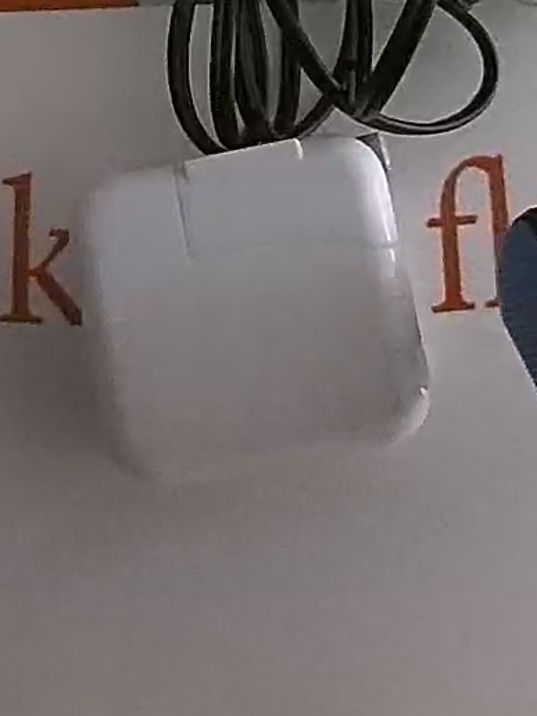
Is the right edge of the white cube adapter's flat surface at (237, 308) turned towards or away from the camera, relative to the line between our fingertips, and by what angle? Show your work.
Normal (right, down, forward): (0.01, 0.07, -1.00)
Line between the fingertips: (1.00, -0.01, 0.07)
Result: 3° towards
